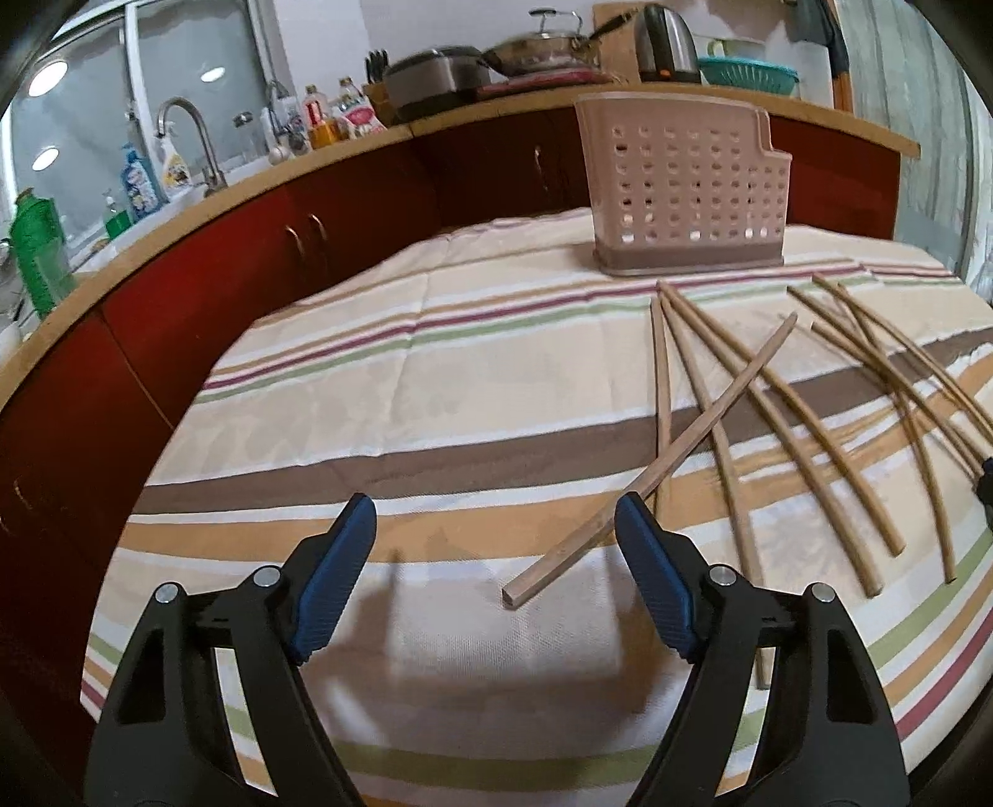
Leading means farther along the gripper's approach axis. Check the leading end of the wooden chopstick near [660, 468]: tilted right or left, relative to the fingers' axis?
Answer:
Right.
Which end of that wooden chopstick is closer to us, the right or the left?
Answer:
The left end.
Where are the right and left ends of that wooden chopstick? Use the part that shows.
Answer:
[794, 314] and [502, 600]
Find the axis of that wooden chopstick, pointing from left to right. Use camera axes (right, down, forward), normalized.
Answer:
x=0.80, y=-0.52, z=0.29
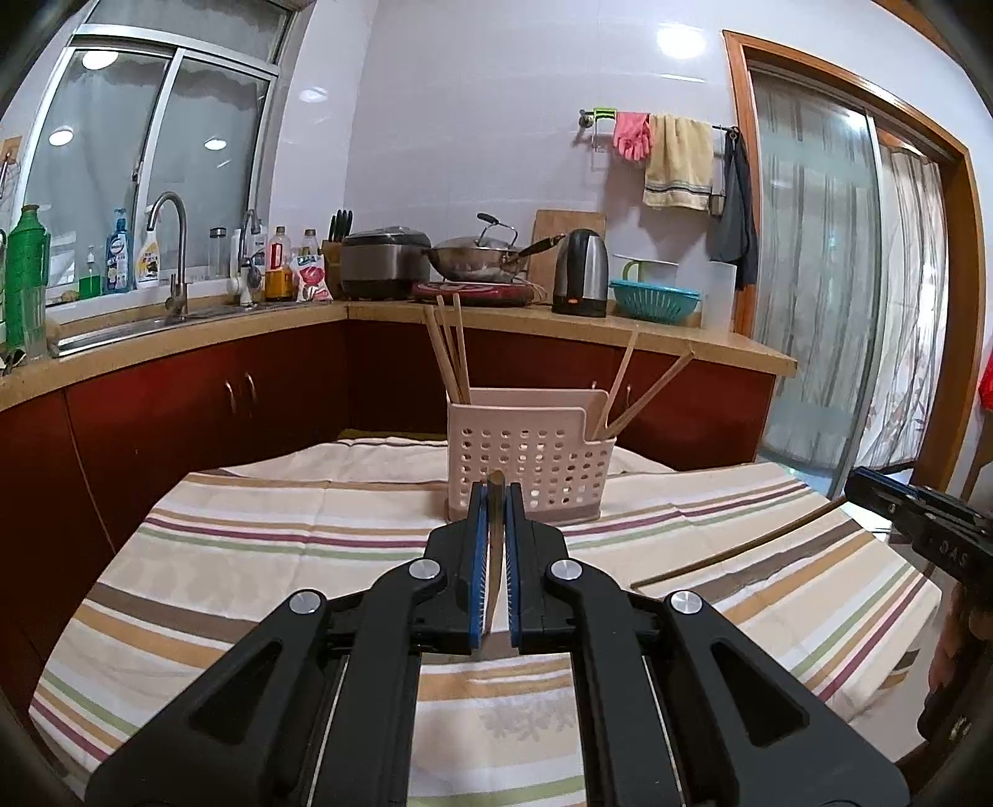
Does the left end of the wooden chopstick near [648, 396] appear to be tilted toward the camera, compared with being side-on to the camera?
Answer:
No.
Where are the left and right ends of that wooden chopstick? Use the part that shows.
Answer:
[603, 439] and [692, 350]
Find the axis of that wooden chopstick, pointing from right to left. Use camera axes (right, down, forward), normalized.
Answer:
x=-0.57, y=0.67, z=0.47
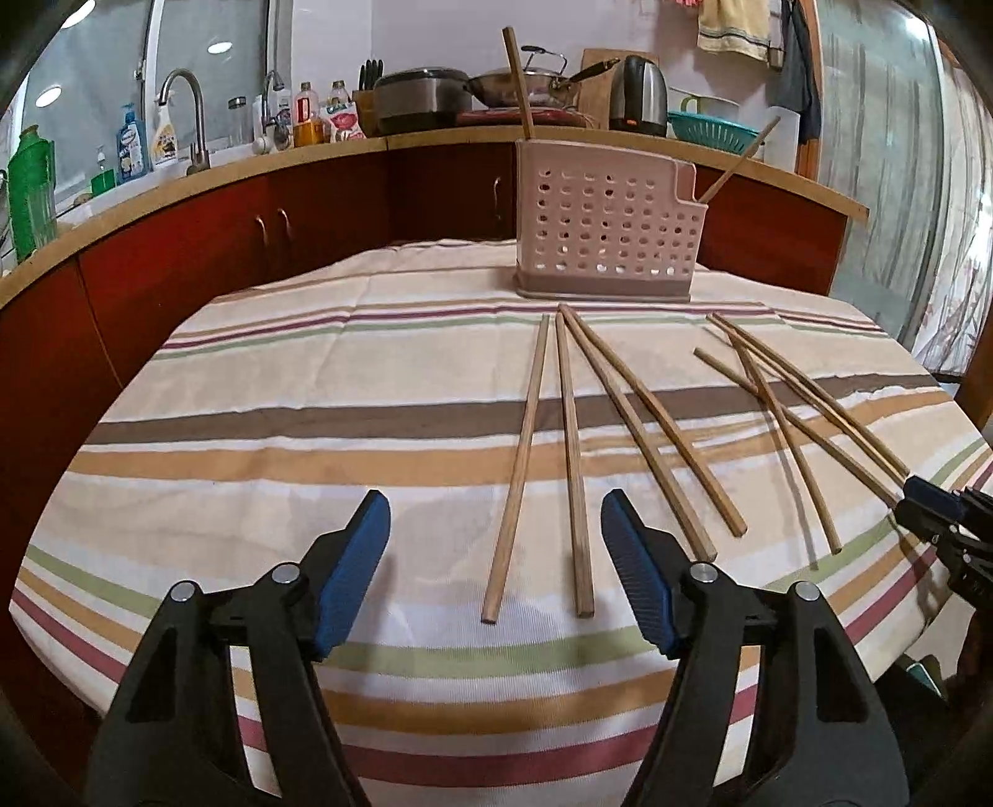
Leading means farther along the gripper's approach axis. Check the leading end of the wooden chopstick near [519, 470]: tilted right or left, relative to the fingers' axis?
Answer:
Right.
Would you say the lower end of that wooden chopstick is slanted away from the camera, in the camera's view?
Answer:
No.
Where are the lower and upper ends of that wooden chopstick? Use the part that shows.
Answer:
[489, 623] and [546, 314]
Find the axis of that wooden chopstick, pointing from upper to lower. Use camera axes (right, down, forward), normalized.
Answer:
x=-0.18, y=0.63, z=-0.75
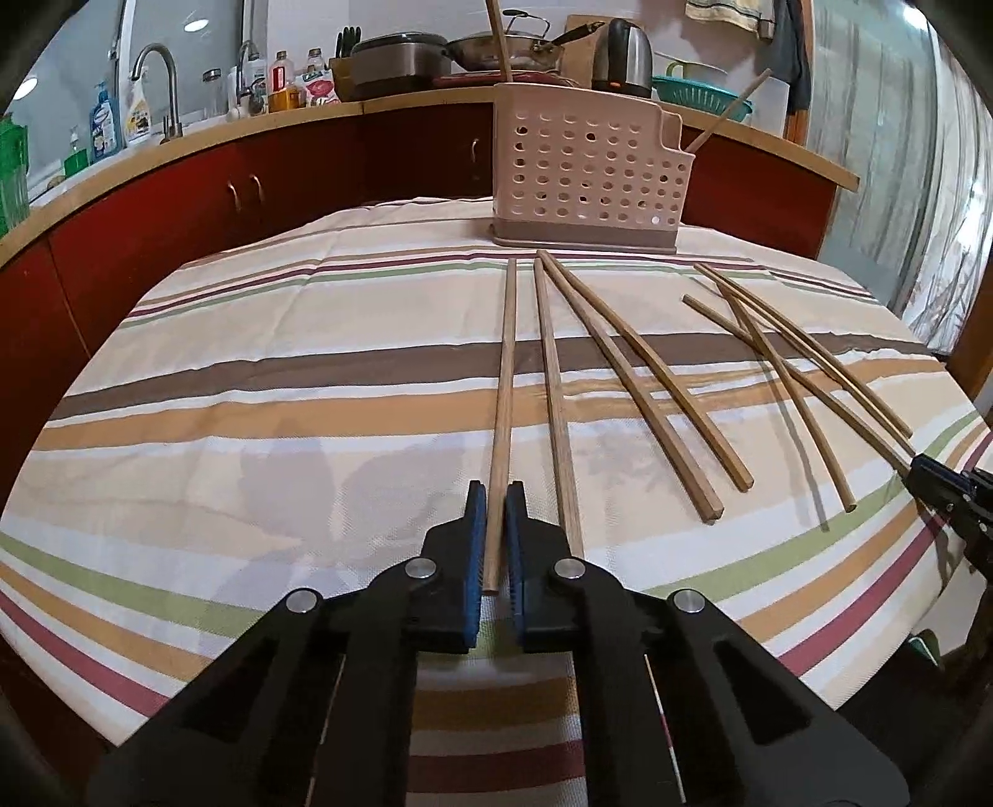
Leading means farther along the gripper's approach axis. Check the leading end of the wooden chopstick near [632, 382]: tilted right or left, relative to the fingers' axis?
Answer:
Left.
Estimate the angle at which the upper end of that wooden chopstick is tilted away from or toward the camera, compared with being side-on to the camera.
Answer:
48 deg away from the camera.
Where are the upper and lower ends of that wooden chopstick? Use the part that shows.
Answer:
[537, 251] and [715, 520]
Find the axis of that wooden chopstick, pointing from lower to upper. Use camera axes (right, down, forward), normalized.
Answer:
x=-0.20, y=-0.68, z=0.71
